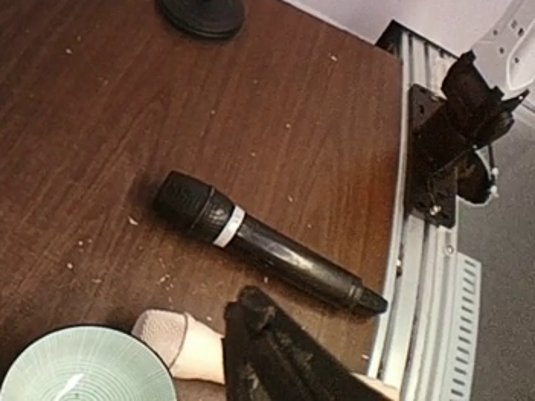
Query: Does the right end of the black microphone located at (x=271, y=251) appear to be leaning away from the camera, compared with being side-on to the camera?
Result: Yes
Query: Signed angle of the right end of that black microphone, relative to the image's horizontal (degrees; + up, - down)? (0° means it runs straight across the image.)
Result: -29
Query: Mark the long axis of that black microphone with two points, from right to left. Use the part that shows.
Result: (x=385, y=312) and (x=160, y=189)
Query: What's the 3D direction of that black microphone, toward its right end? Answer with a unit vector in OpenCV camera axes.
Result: (0.84, 0.48, 0.26)
